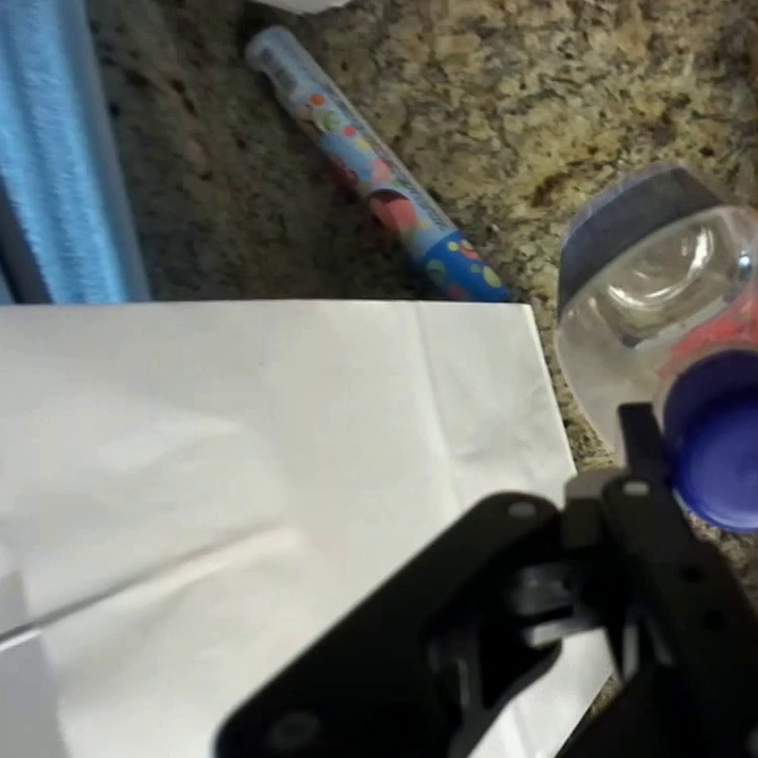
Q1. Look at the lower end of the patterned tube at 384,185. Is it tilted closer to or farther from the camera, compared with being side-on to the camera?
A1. Closer

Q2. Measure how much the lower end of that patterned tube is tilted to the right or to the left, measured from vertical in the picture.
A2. Right by 40°

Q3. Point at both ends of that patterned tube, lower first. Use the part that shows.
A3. 494,316 and 256,32

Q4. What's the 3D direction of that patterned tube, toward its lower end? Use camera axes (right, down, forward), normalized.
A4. x=0.62, y=0.77, z=-0.15

